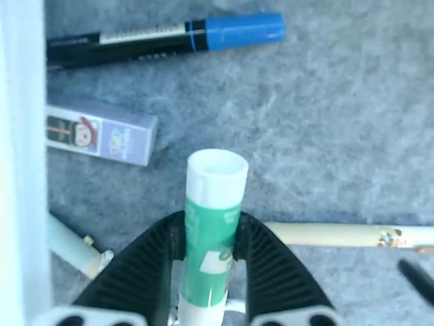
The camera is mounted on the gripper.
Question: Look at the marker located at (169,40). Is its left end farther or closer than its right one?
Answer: farther

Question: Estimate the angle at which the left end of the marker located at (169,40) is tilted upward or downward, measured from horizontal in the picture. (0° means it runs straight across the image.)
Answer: down by 7 deg

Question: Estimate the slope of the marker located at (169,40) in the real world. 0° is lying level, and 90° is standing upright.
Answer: 0 deg

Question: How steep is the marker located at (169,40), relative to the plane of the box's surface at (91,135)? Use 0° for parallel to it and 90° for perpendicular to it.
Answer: 0 deg

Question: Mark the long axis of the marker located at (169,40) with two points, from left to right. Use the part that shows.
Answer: (45,56) and (284,25)

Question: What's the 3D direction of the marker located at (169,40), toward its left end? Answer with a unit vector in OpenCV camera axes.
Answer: x=-0.99, y=0.10, z=0.09

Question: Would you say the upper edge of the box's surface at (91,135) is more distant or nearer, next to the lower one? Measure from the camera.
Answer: nearer

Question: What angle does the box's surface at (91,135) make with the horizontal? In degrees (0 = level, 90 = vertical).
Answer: 0 deg

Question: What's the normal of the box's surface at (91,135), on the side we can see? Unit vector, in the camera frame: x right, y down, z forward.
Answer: x=-0.03, y=0.51, z=-0.86

